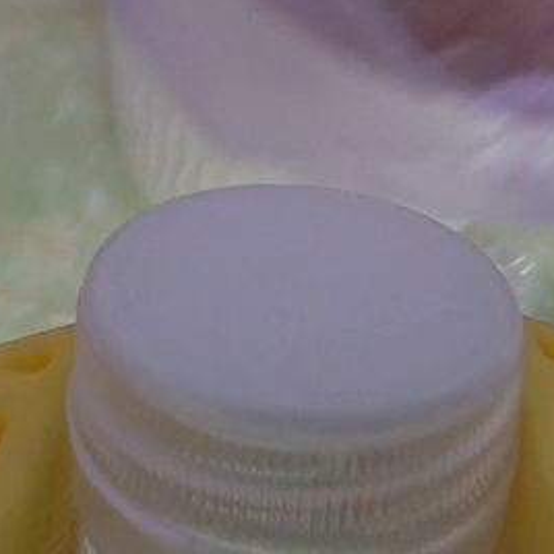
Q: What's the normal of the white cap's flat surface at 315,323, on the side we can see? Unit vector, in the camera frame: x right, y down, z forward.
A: [0.05, -0.80, -0.60]
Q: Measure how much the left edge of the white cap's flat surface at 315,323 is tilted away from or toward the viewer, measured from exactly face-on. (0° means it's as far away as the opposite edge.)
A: Toward by 6°.
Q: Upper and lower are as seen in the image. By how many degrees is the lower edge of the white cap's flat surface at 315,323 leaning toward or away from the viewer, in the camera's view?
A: Toward by 50°.
